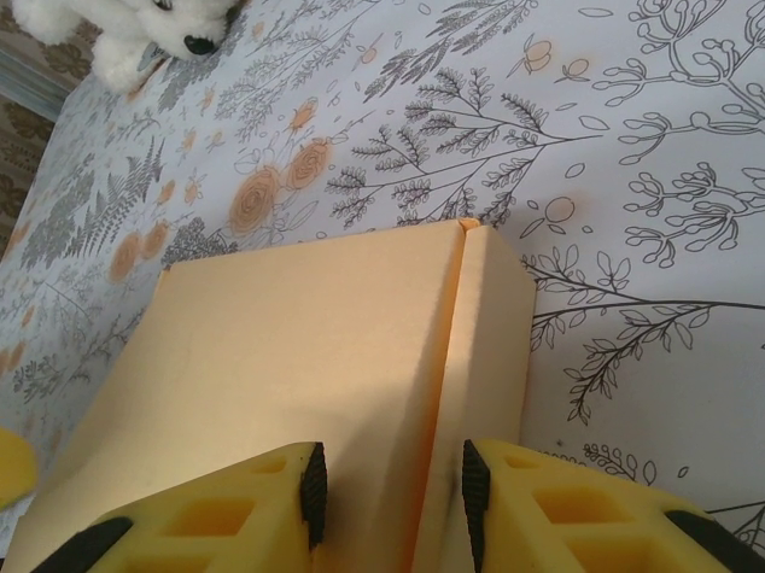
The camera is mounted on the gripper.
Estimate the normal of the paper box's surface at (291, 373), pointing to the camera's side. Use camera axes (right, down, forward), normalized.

(-0.53, -0.48, -0.70)

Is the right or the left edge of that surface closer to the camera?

The right edge

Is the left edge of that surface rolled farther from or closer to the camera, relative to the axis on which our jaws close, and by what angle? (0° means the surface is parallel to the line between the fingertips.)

Farther from the camera by 31°

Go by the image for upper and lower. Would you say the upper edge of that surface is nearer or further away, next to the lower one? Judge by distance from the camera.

Further away

